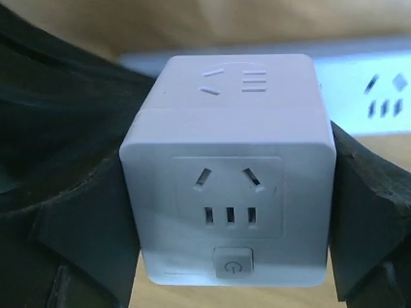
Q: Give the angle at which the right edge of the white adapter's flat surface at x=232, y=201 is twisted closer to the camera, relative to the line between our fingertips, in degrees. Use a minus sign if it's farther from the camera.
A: 2
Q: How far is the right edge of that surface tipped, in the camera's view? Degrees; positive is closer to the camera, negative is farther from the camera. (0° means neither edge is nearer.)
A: 6
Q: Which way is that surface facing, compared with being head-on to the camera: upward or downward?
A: Down
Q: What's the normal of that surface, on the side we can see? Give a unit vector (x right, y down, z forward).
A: x=-0.14, y=0.58, z=-0.80
